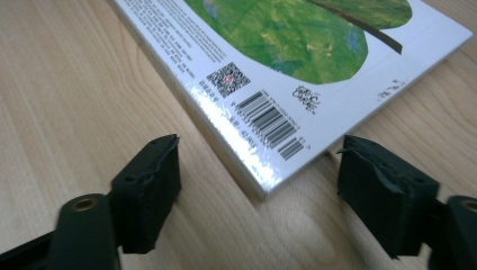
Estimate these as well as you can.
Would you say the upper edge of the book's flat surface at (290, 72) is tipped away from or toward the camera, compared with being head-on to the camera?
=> away
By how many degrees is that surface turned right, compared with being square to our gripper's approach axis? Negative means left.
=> -2
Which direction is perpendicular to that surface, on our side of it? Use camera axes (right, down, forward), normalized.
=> (-0.02, -0.38, -0.92)
